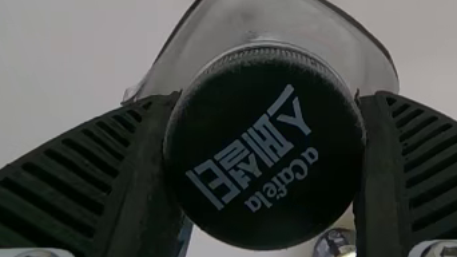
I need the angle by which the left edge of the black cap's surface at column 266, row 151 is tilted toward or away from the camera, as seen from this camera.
4° away
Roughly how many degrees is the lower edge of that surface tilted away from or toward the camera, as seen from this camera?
21° away
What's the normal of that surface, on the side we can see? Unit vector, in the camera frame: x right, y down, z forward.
x=-0.13, y=0.31, z=-0.94
